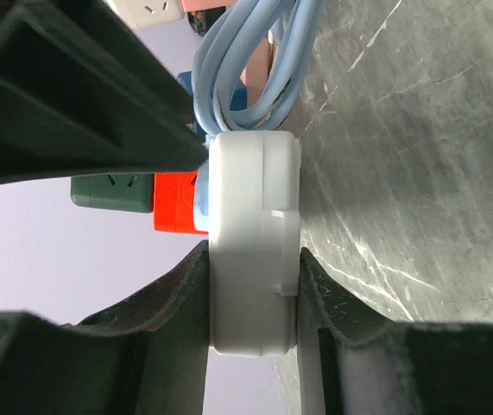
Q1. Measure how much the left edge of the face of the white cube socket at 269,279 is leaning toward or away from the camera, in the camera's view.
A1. away by 4°

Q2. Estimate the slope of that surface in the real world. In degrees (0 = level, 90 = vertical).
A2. 72°

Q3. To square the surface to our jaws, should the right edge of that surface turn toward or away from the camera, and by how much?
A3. turn it away from the camera by 3°

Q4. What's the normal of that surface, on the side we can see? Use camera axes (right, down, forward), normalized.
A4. (-0.14, 0.03, -0.99)

